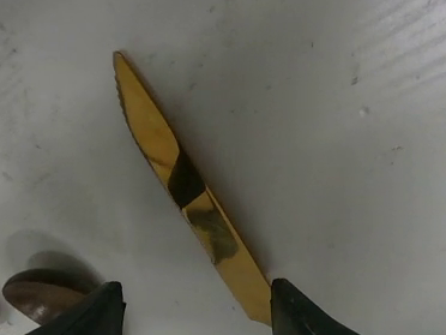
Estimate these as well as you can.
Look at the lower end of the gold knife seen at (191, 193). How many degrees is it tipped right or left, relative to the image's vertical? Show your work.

Ends: lower (271, 323); upper (106, 57)
Result: 32 degrees right

